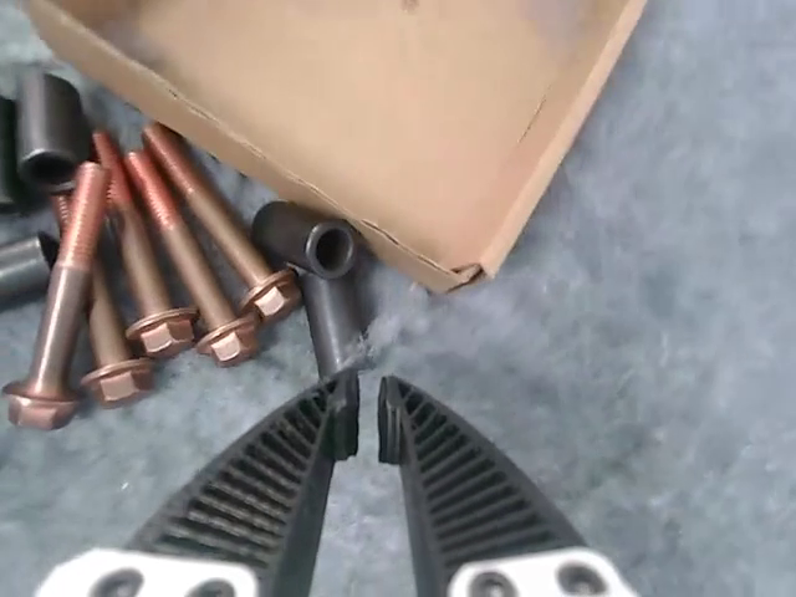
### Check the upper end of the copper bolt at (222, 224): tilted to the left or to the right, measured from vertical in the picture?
Left.

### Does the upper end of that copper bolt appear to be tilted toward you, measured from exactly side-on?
No.

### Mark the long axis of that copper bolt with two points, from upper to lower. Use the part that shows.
(149, 124) and (286, 313)

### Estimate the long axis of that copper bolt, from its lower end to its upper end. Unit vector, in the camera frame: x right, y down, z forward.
(-0.60, -0.78, 0.17)

